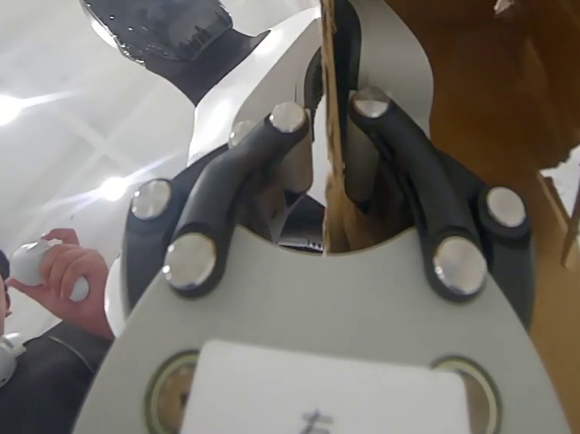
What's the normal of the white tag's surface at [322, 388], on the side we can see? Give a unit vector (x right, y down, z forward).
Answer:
(-0.07, -0.26, -0.96)
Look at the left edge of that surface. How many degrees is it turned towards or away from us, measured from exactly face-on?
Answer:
0°
